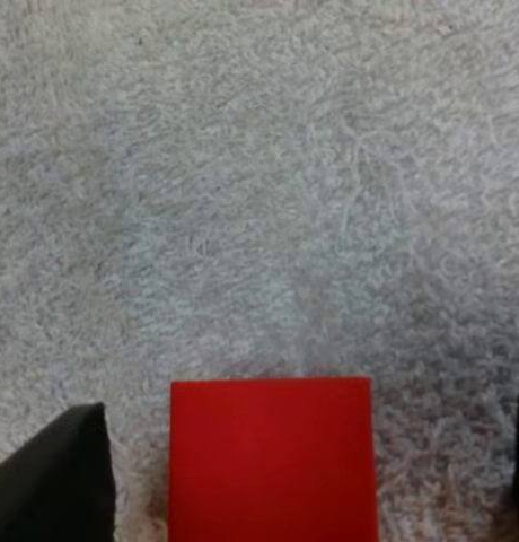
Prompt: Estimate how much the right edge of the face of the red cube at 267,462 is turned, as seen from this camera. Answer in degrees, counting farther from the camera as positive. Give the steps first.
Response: Normal (right, down, forward): [-0.08, -0.32, -0.94]
Result: -4

